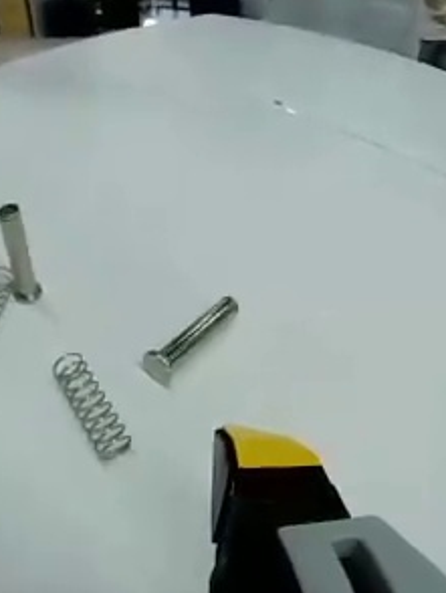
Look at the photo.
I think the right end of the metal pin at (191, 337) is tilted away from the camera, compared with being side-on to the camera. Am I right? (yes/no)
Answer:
Yes
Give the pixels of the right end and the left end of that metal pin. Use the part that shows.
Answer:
(233, 299) and (147, 373)
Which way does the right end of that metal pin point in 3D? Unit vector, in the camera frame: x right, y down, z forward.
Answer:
x=0.57, y=-0.49, z=0.66
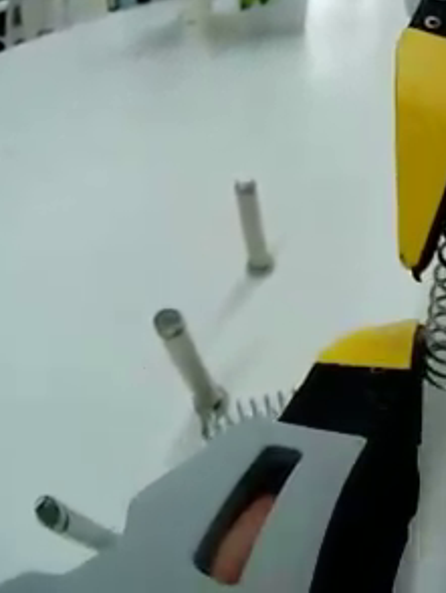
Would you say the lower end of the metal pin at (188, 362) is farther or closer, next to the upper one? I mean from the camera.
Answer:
Farther
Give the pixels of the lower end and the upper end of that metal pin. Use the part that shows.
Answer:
(218, 413) and (162, 310)
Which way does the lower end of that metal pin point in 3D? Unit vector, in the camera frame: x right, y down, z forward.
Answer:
x=0.19, y=0.68, z=0.71
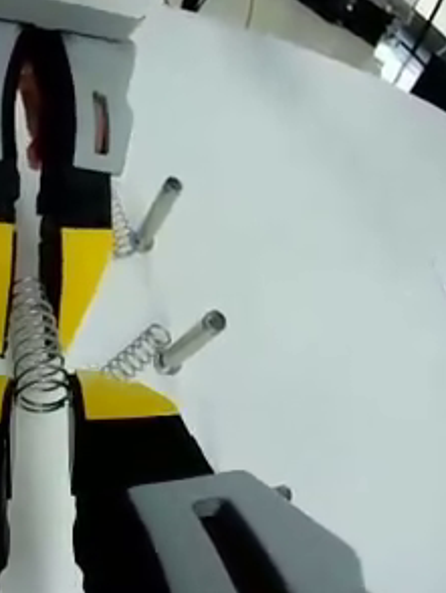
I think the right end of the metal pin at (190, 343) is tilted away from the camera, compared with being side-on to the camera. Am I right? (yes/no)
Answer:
No
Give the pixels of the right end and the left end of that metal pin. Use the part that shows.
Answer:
(222, 314) and (158, 370)
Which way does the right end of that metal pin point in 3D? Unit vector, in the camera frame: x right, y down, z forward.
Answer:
x=0.49, y=-0.49, z=-0.72
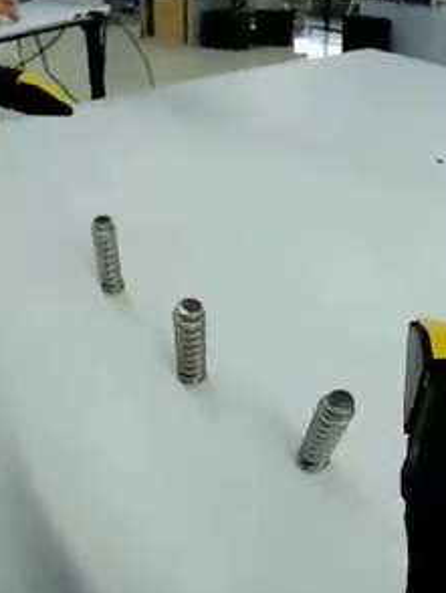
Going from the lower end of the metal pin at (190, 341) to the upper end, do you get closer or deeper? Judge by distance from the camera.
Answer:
Closer
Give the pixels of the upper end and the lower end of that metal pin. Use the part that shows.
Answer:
(188, 299) and (192, 384)
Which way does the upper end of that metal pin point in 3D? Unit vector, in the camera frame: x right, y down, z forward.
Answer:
x=0.01, y=-0.76, z=-0.65
